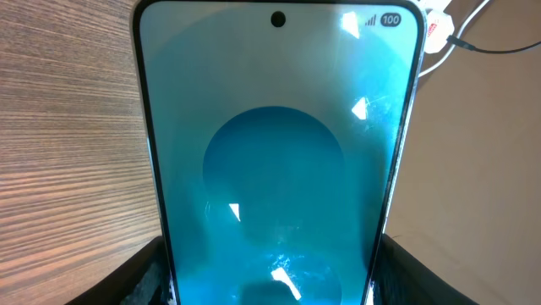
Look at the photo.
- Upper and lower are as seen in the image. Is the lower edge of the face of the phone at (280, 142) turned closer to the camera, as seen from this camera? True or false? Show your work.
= Normal (right, down, forward): [0.01, 0.32, -0.95]
Result: false
